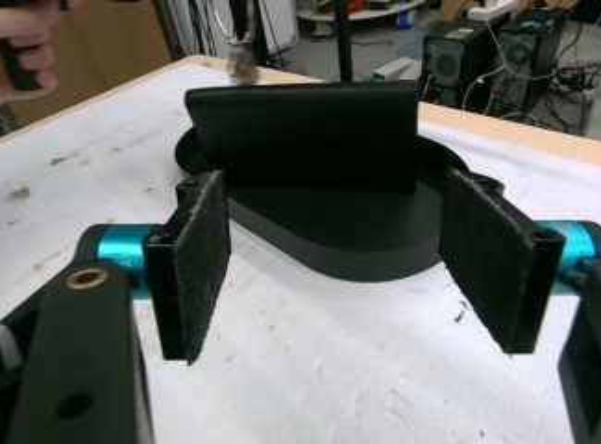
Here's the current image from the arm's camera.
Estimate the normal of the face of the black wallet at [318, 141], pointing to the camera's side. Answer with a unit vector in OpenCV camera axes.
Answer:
[-0.26, 0.68, -0.69]
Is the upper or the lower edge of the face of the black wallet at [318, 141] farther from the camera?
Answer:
Lower
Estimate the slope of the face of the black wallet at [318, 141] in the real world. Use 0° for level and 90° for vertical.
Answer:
88 deg
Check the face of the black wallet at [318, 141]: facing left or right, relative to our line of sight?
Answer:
Left
